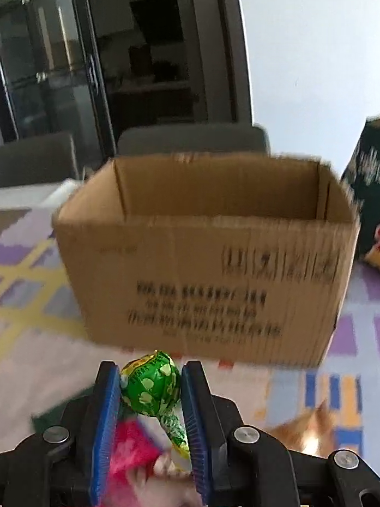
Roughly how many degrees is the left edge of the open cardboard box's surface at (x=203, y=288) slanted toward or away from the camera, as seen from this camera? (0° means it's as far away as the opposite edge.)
Away by 14°
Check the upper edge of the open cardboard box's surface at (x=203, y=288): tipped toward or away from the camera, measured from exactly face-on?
Toward
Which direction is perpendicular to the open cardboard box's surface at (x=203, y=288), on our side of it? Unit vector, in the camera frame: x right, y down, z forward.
(-0.21, 0.57, -0.79)
